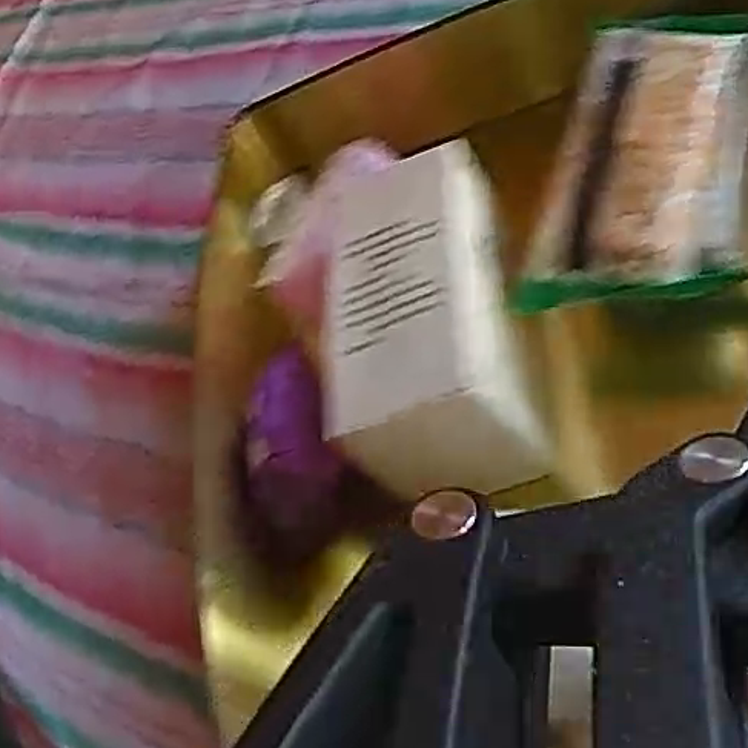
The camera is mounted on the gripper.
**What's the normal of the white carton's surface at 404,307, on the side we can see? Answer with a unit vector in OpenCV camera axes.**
[-0.54, -0.48, -0.69]

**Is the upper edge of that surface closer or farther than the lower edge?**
farther

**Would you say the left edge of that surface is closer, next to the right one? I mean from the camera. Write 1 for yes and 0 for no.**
0

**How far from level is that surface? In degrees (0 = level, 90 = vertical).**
3 degrees

